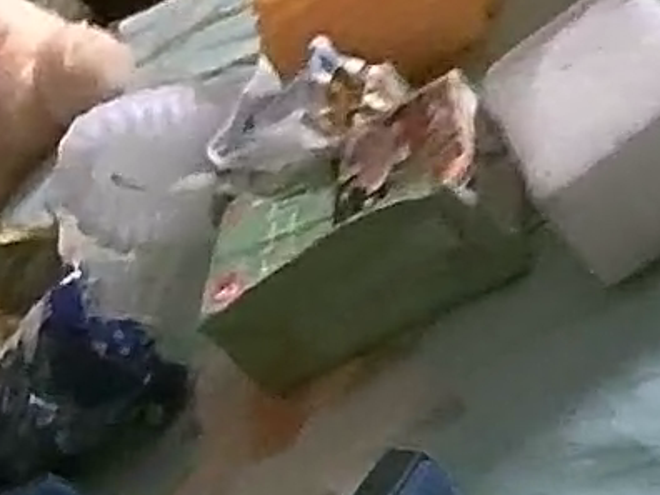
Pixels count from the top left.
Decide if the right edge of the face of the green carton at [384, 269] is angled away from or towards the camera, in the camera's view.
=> Towards.
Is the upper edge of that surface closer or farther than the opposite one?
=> Closer.
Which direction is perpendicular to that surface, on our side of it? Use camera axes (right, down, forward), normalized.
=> (-0.21, 0.57, -0.79)
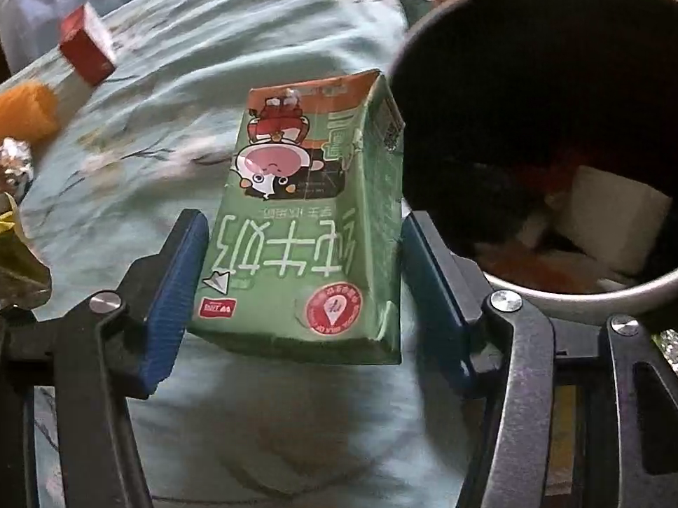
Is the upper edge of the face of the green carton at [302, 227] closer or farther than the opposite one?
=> Farther.
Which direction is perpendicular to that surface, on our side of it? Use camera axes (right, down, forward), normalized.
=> (-0.28, -0.35, -0.89)
